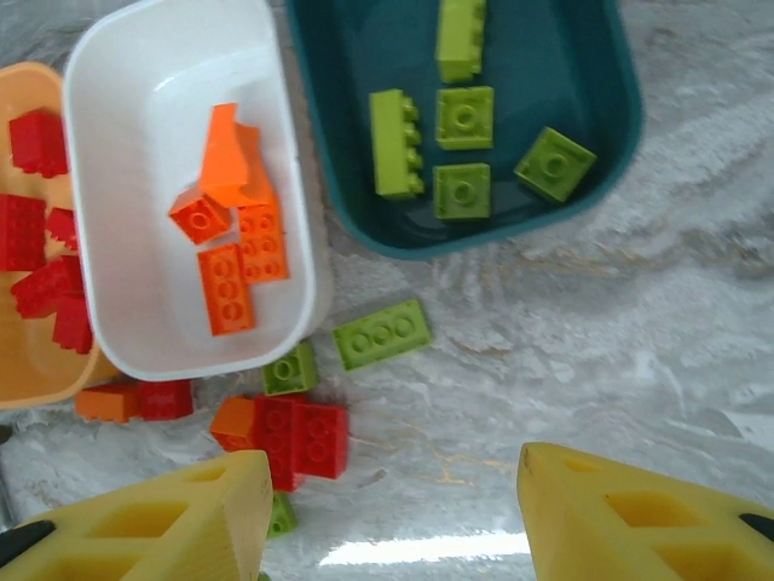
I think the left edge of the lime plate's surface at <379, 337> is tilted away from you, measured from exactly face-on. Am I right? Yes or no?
Yes
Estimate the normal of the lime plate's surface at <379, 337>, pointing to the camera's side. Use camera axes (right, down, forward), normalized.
x=-0.29, y=-0.01, z=-0.96
